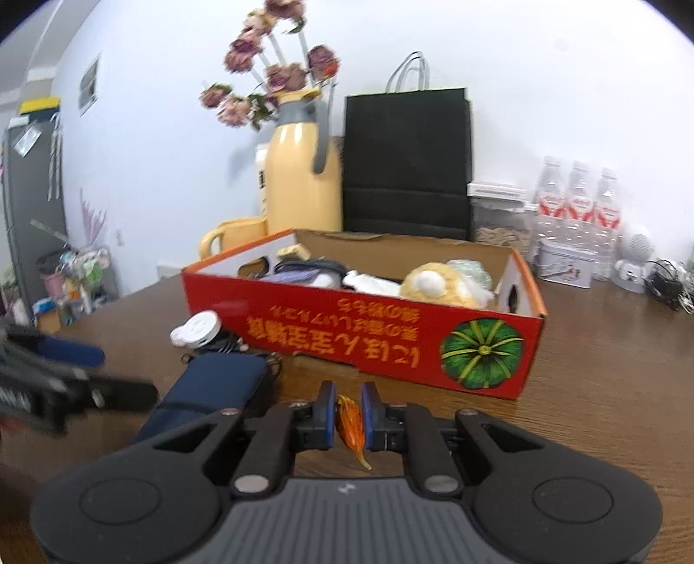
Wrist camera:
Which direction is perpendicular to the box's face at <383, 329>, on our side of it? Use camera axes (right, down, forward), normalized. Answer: (-0.38, 0.35, -0.86)
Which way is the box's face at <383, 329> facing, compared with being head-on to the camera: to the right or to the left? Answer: Left
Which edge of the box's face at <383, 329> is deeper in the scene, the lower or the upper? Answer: Lower
